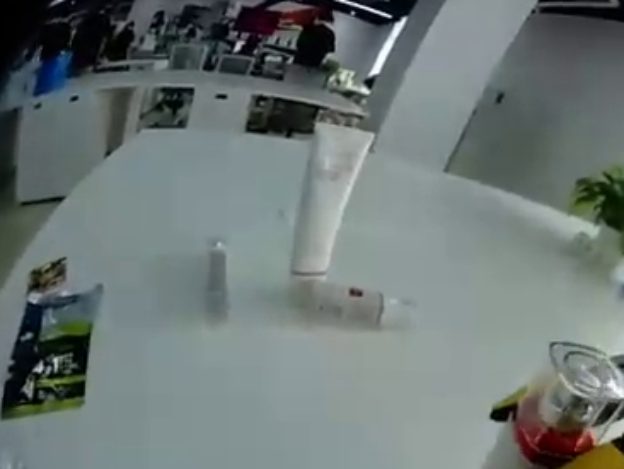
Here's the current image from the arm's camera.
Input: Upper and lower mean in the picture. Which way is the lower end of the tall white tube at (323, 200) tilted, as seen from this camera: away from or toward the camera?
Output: Away.
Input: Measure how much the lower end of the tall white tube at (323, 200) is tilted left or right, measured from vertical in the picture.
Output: 15 degrees left.
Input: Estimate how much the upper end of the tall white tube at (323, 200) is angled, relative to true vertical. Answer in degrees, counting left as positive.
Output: 1
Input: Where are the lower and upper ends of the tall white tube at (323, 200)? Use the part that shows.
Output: (306, 277) and (346, 126)
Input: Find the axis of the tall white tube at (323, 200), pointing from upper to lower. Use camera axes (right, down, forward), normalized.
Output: (-0.18, 0.90, 0.41)
